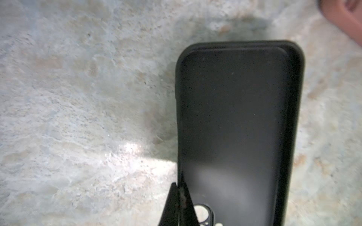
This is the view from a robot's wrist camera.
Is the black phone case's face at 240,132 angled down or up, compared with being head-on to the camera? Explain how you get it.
Normal (right, down, forward): x=0.01, y=0.24, z=-0.97
Result: Down
